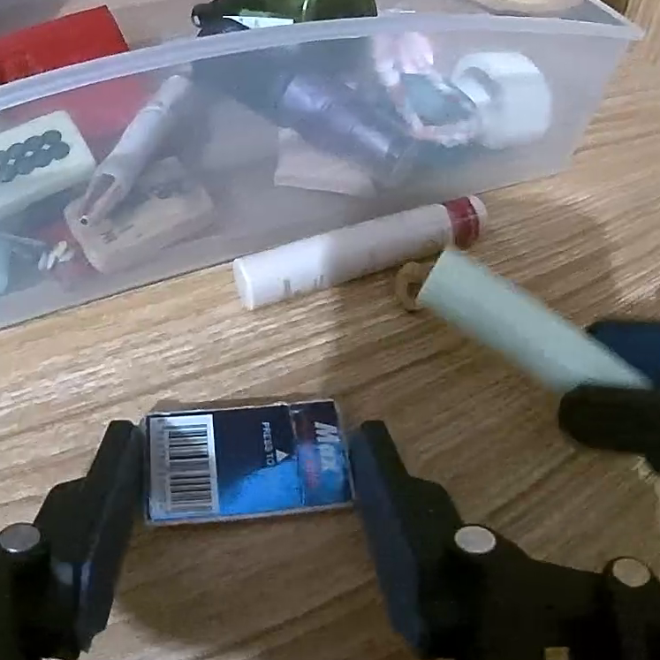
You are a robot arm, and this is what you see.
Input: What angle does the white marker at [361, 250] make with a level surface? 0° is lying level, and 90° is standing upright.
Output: 0 degrees.
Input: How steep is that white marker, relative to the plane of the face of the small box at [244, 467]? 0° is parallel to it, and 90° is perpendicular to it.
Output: 1 degree.
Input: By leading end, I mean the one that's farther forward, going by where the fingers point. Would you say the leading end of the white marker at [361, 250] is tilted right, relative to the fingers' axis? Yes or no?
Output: Yes.
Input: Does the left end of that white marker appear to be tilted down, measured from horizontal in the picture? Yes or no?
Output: Yes.
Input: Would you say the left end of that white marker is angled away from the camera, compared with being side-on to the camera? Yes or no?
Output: No.
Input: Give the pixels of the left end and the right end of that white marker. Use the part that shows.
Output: [237, 288] and [485, 212]
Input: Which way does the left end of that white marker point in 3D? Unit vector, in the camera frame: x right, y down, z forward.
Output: (-0.88, 0.31, -0.36)
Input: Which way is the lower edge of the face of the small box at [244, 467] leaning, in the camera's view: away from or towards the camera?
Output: Towards.
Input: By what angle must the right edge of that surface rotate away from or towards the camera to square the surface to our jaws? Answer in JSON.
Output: {"turn": "towards", "degrees": 2}
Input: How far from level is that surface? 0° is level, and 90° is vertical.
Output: 3 degrees.
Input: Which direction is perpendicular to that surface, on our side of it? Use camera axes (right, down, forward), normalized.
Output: (0.18, -0.51, -0.84)
